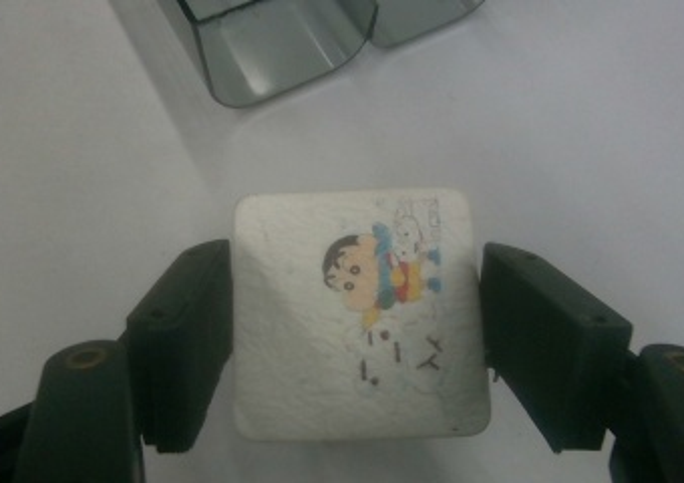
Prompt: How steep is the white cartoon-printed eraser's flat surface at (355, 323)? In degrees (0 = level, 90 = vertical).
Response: 9°

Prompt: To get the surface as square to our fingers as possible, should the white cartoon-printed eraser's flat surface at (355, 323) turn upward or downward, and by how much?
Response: turn it downward by 29°

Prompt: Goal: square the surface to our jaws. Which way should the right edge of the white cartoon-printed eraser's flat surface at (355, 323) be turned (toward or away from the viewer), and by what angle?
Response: turn it away from the viewer by 1°

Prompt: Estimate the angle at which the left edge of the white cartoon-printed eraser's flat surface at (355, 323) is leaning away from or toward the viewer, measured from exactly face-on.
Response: toward the viewer by 5°

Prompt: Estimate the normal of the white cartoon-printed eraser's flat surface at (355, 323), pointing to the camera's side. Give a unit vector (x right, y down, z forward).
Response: [0.05, -0.18, -0.98]

